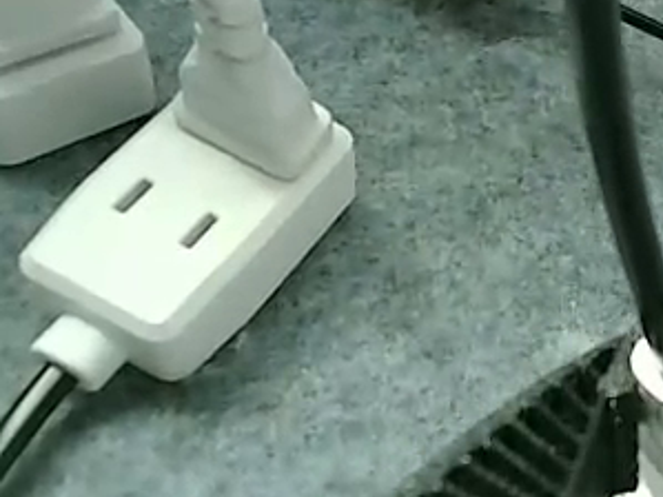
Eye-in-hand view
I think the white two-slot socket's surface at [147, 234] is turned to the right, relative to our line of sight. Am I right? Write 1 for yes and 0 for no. 0
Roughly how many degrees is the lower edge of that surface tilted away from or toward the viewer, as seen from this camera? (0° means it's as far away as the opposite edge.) toward by 25°
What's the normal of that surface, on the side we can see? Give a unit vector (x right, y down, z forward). x=-0.08, y=-0.40, z=-0.91
